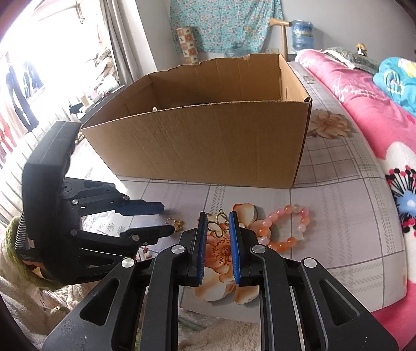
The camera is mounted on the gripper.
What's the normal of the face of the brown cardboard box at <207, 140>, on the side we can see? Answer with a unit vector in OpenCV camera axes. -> x=-0.25, y=0.80, z=-0.54
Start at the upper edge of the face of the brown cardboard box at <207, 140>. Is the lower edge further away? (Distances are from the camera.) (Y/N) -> Y
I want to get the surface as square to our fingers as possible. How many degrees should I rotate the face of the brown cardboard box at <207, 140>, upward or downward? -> Turn it 41 deg upward.
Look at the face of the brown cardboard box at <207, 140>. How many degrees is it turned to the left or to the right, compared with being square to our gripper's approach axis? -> 16 deg to the left.
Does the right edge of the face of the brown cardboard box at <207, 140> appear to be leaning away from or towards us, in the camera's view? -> Towards us.
